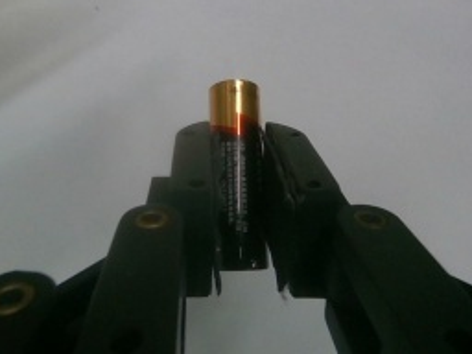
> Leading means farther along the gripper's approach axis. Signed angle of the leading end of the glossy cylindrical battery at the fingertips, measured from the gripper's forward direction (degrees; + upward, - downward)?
62
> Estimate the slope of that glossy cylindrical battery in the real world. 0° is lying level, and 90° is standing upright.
12°
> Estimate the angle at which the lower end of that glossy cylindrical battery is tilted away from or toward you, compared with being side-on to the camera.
toward me by 4°
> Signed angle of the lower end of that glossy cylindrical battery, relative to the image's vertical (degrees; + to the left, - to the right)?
-2
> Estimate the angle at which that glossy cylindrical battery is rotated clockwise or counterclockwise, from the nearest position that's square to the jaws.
counterclockwise by 2°
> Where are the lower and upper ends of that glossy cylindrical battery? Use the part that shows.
(242, 269) and (234, 79)
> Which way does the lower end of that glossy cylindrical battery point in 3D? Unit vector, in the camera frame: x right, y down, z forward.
[0.04, 1.00, -0.06]
